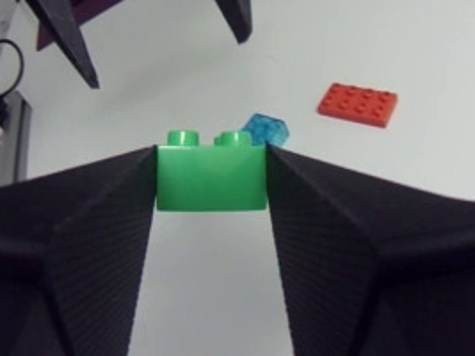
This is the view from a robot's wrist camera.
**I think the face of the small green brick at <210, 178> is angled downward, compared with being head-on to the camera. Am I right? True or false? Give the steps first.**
Normal (right, down, forward): (0.08, 0.19, -0.98)
Result: true

